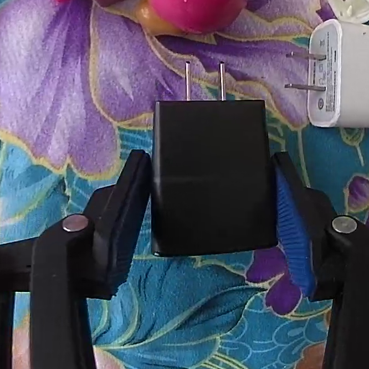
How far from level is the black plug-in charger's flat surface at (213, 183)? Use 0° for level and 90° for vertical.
11 degrees
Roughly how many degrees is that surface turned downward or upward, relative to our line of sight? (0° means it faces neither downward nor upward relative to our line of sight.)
3 degrees down
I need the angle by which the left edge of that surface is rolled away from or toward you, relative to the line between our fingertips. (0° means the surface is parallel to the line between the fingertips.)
2 degrees toward
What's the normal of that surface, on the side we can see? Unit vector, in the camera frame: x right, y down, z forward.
x=-0.02, y=0.06, z=-1.00
